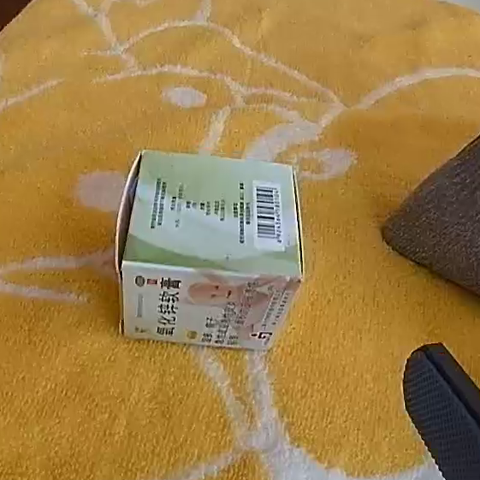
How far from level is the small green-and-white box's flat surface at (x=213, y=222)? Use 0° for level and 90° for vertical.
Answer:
2°
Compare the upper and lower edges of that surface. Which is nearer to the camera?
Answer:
lower
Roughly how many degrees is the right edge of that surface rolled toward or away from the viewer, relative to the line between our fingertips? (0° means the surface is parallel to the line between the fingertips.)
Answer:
away by 3°
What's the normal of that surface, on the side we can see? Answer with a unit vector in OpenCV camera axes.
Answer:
x=0.15, y=-0.56, z=-0.81
